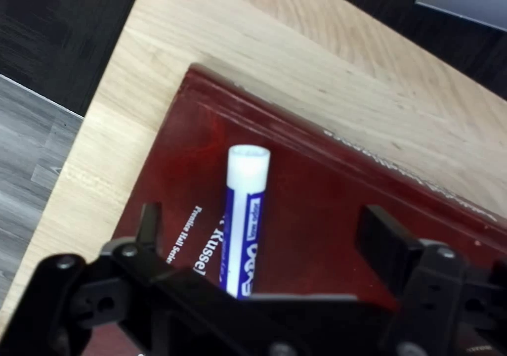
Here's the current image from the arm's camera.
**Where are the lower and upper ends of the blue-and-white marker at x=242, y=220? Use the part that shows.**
x=234, y=298 and x=250, y=145

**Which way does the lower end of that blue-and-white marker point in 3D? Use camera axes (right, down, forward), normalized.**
[-0.11, 0.96, 0.27]

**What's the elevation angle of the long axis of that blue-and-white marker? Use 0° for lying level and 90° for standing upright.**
2°

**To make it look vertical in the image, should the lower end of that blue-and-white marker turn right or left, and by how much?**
Turn it right by 6°

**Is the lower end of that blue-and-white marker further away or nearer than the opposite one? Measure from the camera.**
Further away

